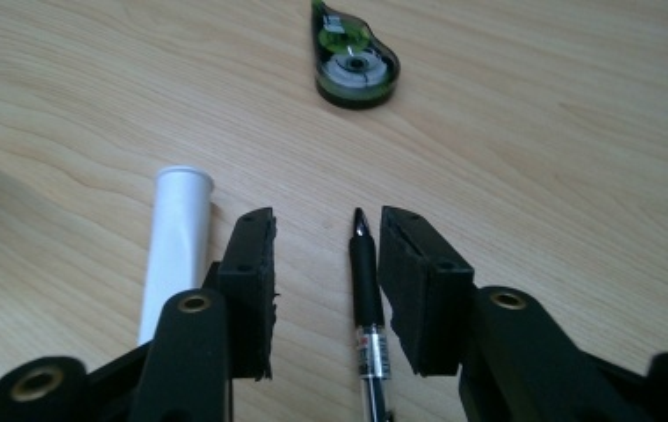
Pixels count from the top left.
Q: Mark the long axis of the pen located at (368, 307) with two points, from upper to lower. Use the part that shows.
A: (357, 208) and (380, 421)
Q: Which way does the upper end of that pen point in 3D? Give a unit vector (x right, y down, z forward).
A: (-0.06, -0.86, 0.50)
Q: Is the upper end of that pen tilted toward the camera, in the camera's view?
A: no
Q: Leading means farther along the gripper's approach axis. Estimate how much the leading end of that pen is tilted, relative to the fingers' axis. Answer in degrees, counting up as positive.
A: 41
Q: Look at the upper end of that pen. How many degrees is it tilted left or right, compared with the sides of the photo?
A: left by 6°
